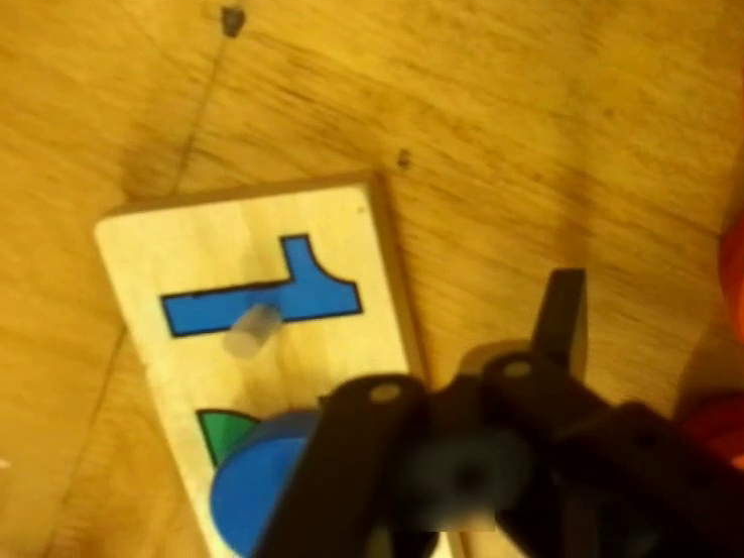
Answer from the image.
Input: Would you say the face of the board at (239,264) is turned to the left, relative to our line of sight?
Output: Yep
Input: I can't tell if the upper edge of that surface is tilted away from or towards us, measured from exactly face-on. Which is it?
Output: Towards
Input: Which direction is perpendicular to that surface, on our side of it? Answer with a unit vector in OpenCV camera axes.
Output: [-0.23, 0.39, -0.89]
